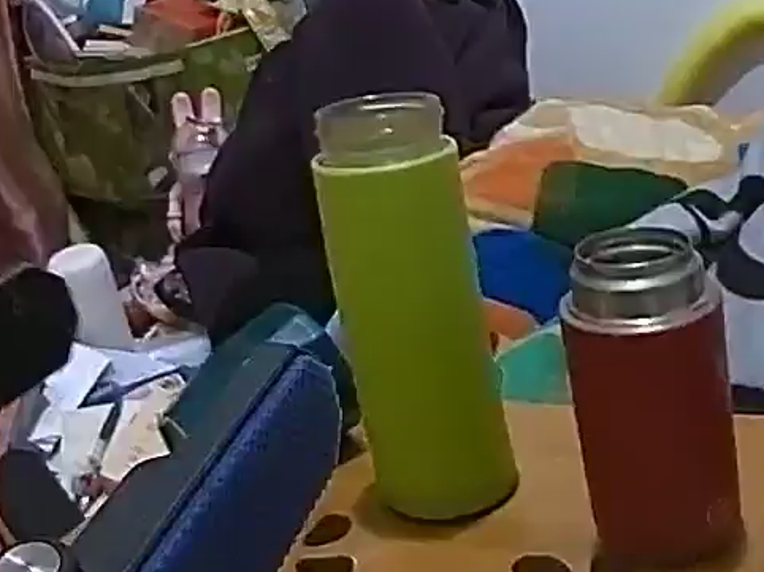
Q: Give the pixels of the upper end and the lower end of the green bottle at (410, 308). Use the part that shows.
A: (371, 96) and (460, 518)
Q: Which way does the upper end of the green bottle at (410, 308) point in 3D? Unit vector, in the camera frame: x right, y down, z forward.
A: [-0.18, -0.93, -0.32]
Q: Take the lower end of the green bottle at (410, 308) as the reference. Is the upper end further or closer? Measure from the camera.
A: Closer.
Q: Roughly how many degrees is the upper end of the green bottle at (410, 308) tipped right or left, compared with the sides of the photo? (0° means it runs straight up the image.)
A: Left by 12°.
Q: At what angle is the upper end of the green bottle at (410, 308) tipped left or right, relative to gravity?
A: Left by 1°.
